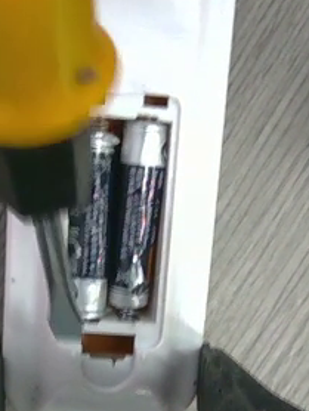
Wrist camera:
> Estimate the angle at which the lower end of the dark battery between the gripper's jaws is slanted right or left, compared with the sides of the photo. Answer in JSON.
{"direction": "left", "degrees": 6}
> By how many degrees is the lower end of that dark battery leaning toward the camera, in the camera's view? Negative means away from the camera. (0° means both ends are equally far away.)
-2
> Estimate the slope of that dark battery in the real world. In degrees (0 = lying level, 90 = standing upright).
2°
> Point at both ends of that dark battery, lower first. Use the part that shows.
<128, 318> and <149, 118>
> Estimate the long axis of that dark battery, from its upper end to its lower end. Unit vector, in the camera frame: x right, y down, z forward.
[-0.10, 0.99, 0.00]
